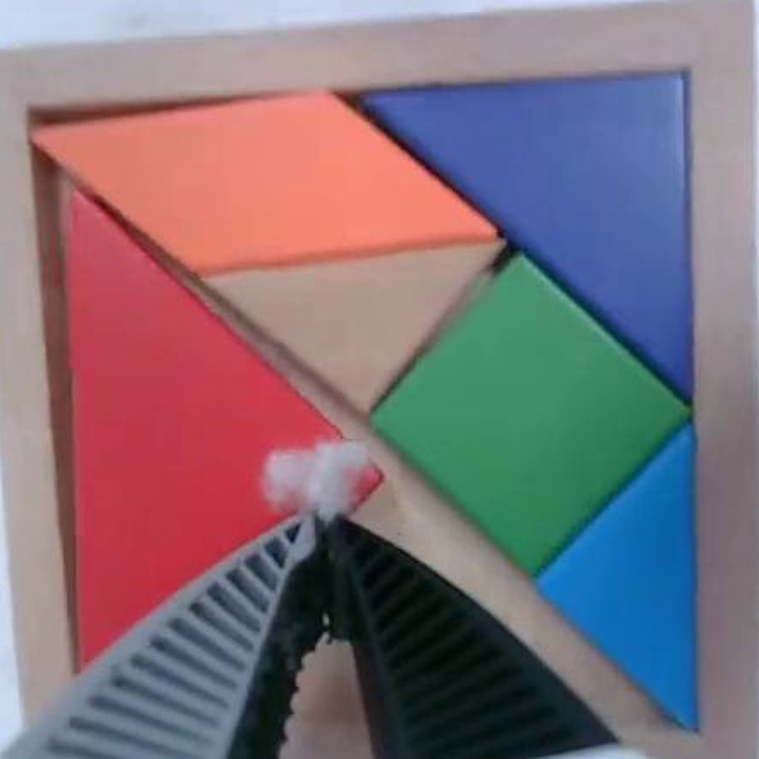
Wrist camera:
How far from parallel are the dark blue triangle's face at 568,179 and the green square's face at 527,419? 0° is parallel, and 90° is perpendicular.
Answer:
1 degree
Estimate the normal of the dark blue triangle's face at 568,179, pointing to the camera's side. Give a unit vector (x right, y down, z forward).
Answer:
x=-0.09, y=0.05, z=-0.99
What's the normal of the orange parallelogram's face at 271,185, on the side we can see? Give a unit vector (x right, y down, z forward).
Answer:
x=-0.12, y=0.09, z=-0.99
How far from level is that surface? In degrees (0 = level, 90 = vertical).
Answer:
3 degrees
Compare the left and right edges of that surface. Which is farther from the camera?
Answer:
left
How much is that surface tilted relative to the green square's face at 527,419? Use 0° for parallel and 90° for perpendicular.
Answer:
2 degrees
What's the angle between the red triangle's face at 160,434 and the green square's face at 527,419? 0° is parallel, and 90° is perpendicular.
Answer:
3 degrees
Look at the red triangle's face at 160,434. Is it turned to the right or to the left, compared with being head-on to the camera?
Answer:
left
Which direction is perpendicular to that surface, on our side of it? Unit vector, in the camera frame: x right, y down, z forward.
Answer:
x=-0.15, y=0.07, z=-0.99
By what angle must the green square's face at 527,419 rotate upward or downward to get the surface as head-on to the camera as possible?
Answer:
turn it up by 7 degrees
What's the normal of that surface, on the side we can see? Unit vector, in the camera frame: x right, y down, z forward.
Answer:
x=-0.10, y=0.07, z=-0.99
